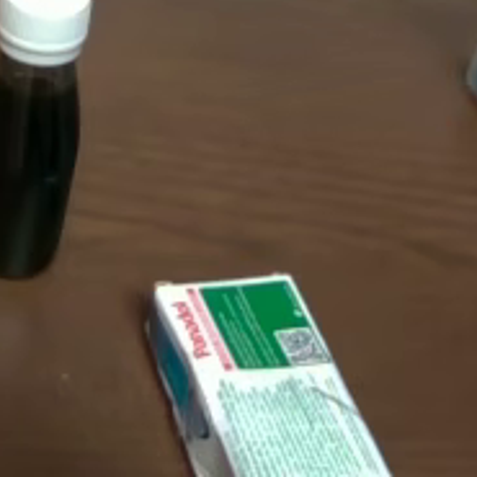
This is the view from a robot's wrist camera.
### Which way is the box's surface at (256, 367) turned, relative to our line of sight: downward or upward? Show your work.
Normal (right, down, forward): [0.21, -0.71, -0.67]
Result: Upward.

